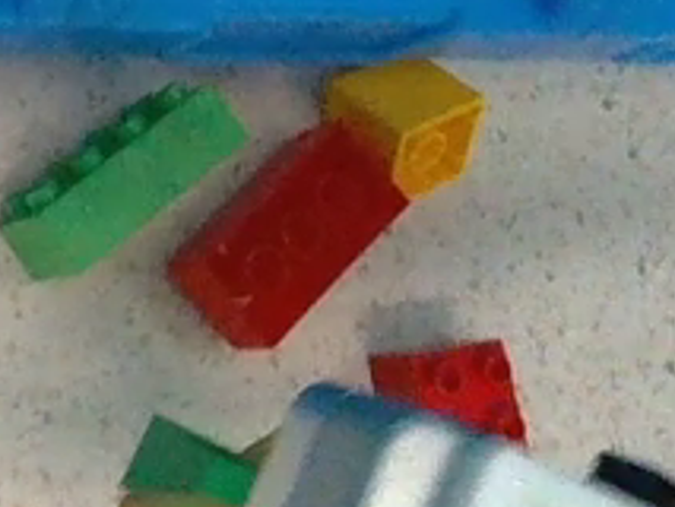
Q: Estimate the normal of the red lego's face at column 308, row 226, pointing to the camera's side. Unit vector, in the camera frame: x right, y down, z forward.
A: x=0.49, y=-0.15, z=-0.86
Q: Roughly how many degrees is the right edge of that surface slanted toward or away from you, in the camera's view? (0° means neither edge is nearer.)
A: 29° away from me
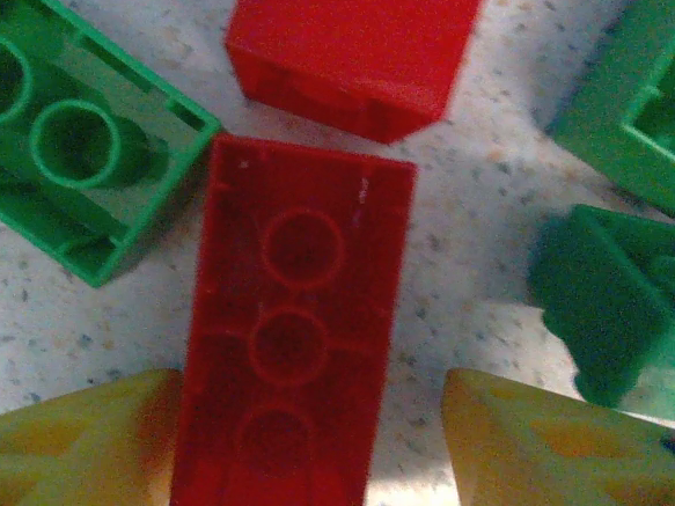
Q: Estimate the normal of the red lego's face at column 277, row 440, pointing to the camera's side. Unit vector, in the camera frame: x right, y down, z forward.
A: x=0.05, y=0.07, z=-1.00
